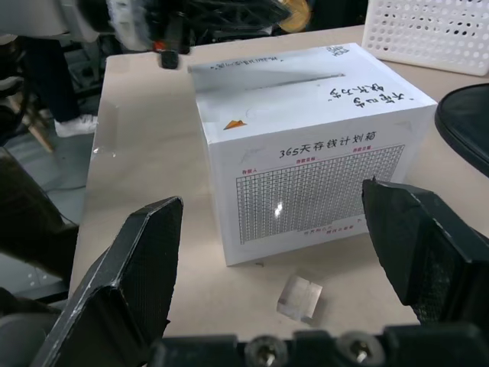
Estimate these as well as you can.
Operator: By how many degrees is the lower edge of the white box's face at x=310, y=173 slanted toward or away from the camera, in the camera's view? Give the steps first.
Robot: Normal (right, down, forward): (0.23, 0.61, -0.76)
Result: away from the camera by 39°
